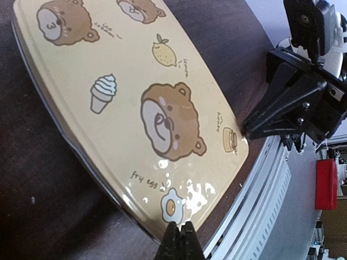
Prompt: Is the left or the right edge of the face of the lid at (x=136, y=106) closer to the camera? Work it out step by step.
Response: Normal (right, down, forward): (0.59, -0.17, -0.79)
Result: left

